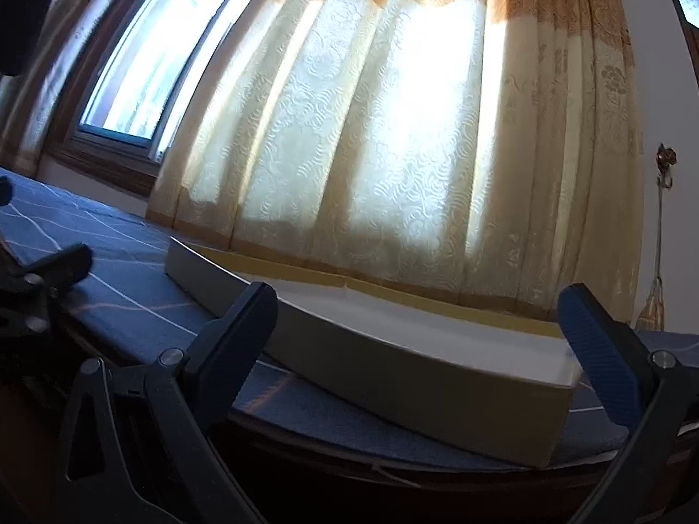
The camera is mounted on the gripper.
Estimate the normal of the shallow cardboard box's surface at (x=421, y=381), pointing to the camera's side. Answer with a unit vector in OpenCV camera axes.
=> x=-0.63, y=-0.09, z=-0.77
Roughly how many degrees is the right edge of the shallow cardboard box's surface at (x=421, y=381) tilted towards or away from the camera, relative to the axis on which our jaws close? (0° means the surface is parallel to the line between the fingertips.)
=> 28 deg towards.
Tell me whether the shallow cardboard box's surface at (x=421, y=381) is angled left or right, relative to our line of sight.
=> Left.
